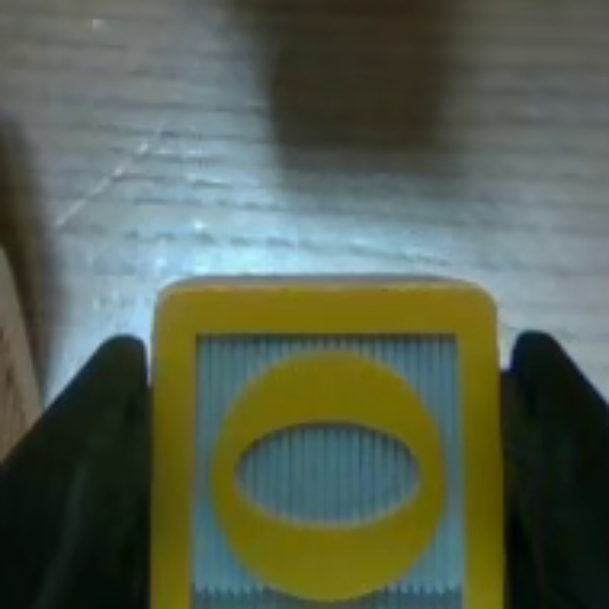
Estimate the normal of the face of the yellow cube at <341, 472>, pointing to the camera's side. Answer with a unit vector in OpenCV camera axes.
[-0.07, -0.13, -0.99]
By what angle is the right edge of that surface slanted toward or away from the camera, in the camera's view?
toward the camera by 2 degrees
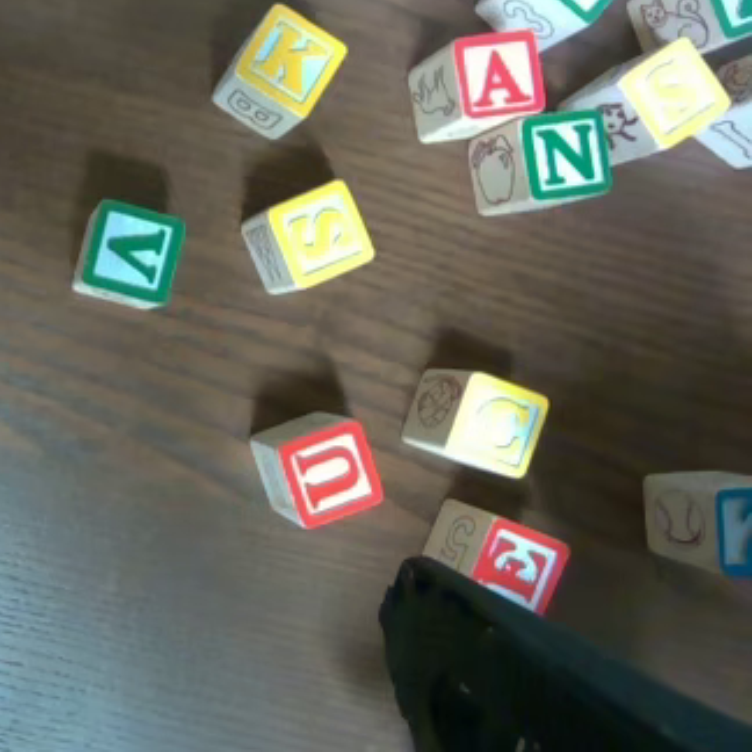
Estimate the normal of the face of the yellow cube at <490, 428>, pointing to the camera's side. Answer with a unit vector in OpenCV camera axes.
[0.41, 0.07, -0.91]
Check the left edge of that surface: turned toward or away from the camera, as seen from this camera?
toward the camera
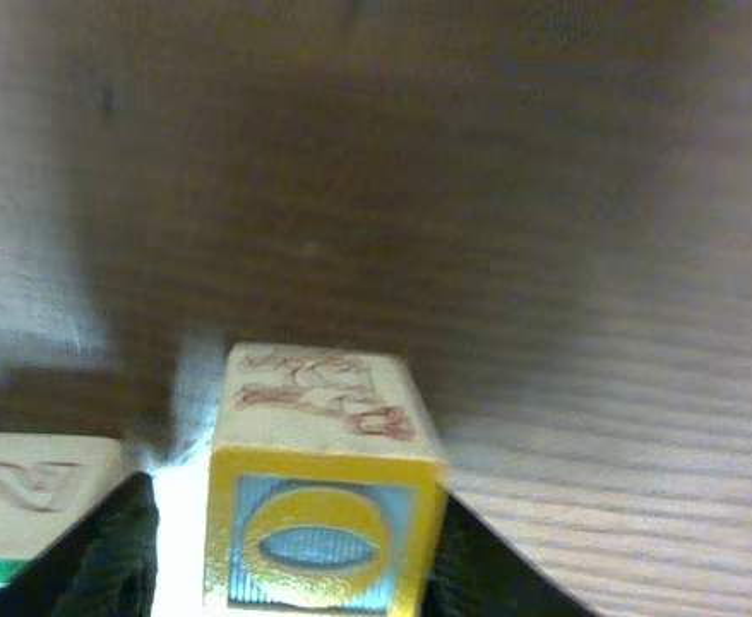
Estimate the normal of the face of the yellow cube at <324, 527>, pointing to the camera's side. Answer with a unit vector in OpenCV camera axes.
[0.16, 0.24, -0.96]
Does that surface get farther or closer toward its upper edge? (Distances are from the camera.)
closer
